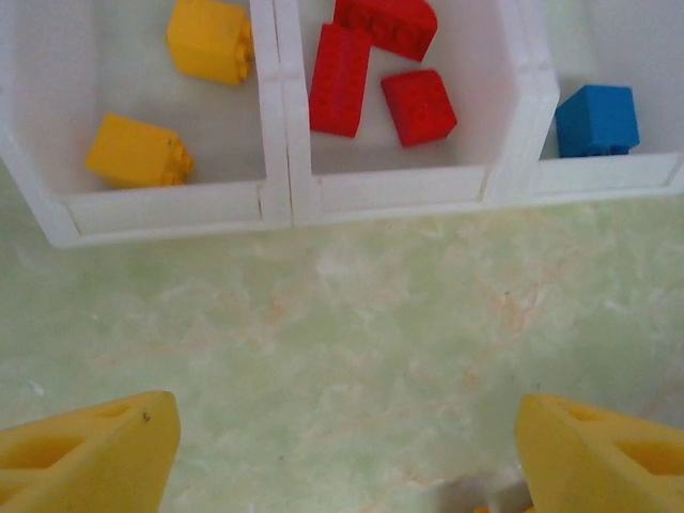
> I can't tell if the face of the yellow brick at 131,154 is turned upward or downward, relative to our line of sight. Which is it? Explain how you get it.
Normal (right, down, forward): [0.12, -0.16, -0.98]
Result: upward
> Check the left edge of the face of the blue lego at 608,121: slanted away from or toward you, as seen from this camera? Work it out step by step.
Normal (right, down, forward): [0.11, -0.16, -0.98]
Result: toward me
